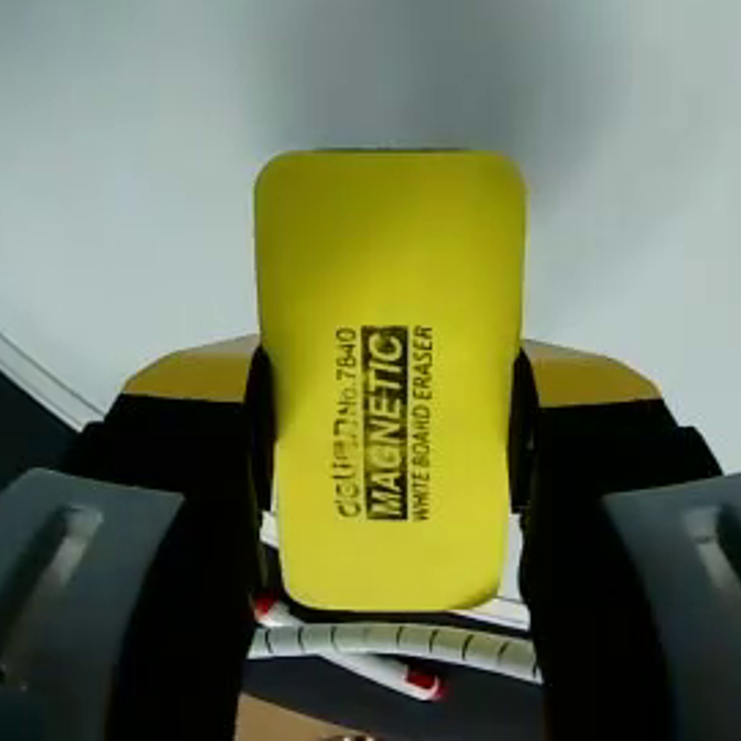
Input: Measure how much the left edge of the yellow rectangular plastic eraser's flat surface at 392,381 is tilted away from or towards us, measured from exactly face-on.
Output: Away from us by 1 degree
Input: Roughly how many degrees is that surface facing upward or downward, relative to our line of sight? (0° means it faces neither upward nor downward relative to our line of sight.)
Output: Downward by 19 degrees
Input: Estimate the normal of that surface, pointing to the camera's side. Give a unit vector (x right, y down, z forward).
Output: [-0.05, 0.31, -0.95]
